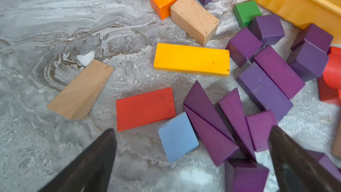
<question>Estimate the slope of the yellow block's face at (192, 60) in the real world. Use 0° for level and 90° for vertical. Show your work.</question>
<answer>Normal (right, down, forward): x=-0.08, y=-0.13, z=-0.99
Up: x=-0.08, y=-0.14, z=-0.99
Result: 1°</answer>
